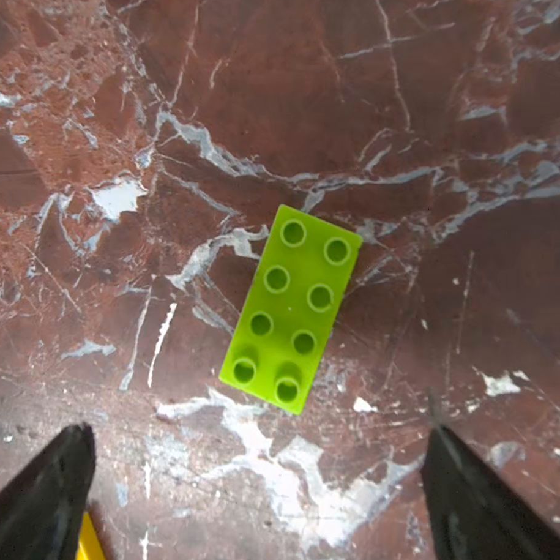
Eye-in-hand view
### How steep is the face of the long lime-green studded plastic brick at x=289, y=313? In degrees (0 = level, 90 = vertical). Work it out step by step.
Normal (right, down, forward): x=0.05, y=0.13, z=-0.99
Up: x=-0.02, y=0.13, z=-0.99
Result: 4 deg

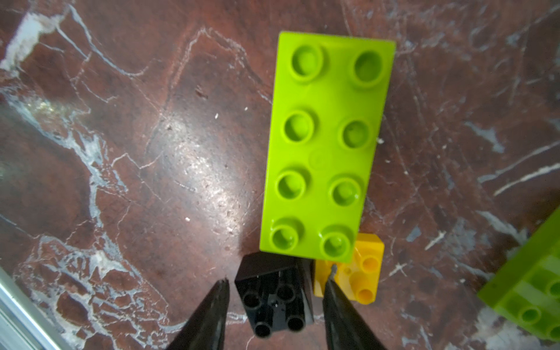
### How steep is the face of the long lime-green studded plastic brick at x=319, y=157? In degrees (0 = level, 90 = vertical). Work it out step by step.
Normal (right, down, forward): x=-0.07, y=0.24, z=-0.97
Up: x=-0.05, y=0.22, z=-0.98
Result: 1 deg

